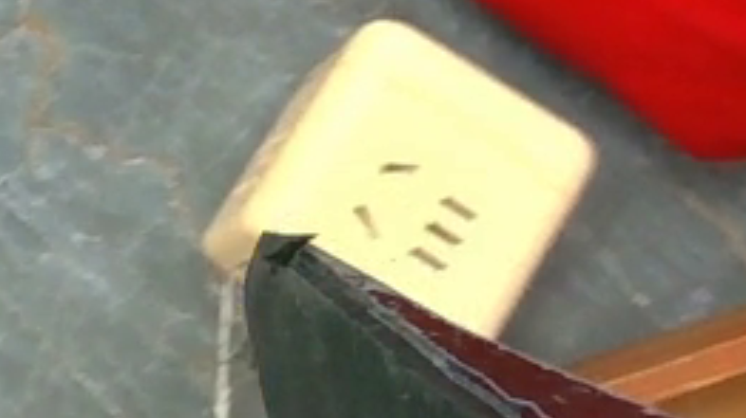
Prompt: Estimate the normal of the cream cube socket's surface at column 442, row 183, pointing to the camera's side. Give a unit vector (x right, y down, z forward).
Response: (0.30, -0.17, -0.94)

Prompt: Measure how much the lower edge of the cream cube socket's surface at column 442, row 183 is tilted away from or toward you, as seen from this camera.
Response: Toward me by 12 degrees.

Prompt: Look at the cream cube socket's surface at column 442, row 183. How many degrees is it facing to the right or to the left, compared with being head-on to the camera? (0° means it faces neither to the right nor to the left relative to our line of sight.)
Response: To the right by 21 degrees.

